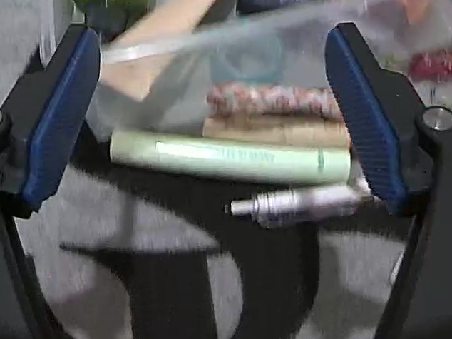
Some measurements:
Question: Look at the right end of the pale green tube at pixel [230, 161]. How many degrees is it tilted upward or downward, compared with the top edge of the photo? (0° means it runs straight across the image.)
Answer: 6 deg downward.

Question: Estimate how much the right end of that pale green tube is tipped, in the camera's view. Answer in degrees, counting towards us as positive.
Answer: -2

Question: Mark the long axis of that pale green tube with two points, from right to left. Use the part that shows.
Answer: [351, 167] and [109, 143]

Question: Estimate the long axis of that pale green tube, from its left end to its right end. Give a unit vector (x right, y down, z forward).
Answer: x=0.99, y=0.11, z=0.03

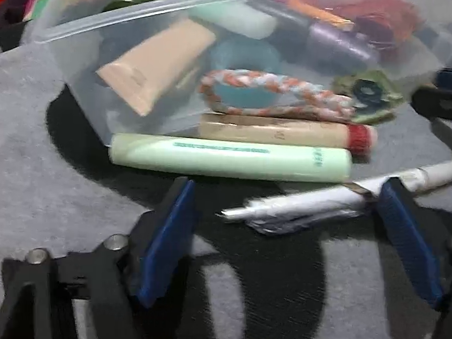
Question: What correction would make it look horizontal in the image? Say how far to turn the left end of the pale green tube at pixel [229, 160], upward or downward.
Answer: Turn it 5 deg downward.

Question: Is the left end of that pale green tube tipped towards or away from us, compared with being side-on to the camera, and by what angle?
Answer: 6 deg away from us.

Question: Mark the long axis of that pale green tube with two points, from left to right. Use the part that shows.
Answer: [109, 146] and [351, 167]

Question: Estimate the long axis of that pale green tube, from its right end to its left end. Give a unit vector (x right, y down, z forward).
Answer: x=-0.99, y=-0.08, z=0.10

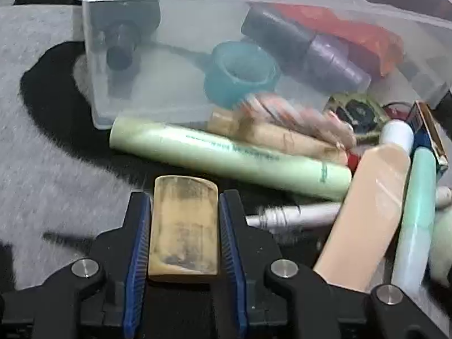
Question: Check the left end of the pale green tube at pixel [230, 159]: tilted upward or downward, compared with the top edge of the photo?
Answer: Upward.

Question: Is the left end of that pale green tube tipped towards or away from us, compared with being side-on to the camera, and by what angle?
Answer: 8 deg towards us.

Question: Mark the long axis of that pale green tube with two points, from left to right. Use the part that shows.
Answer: [111, 128] and [349, 186]

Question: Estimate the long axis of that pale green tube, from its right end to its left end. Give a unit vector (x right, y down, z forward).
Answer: x=-0.96, y=-0.24, z=-0.11

